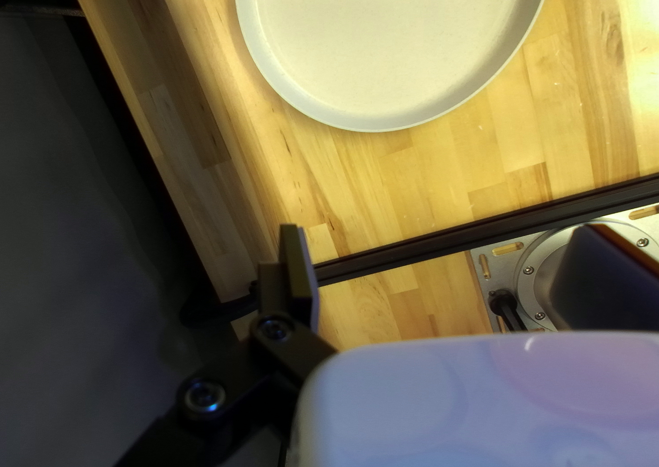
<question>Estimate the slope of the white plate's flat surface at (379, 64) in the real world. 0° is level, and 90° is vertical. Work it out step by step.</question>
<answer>Normal (right, down, forward): [-0.04, 0.42, -0.91]
Up: [-0.03, 0.39, -0.92]
Result: 1 degree</answer>
